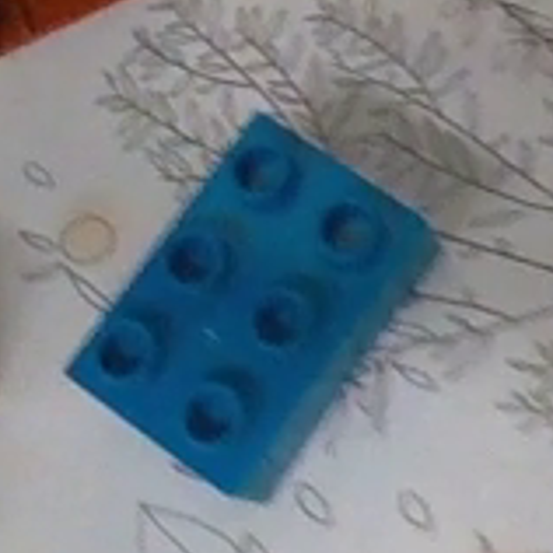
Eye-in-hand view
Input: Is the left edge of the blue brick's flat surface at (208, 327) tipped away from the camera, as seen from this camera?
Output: yes
